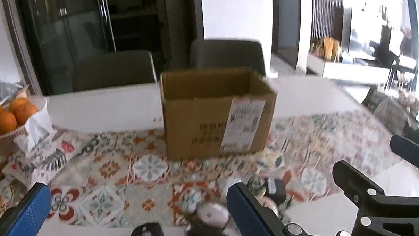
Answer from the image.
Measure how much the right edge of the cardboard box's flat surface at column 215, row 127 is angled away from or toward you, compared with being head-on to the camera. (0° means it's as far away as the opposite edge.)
away from me by 13°

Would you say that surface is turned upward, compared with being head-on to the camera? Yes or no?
no

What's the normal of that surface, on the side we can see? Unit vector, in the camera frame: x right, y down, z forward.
(0.16, 0.56, -0.81)

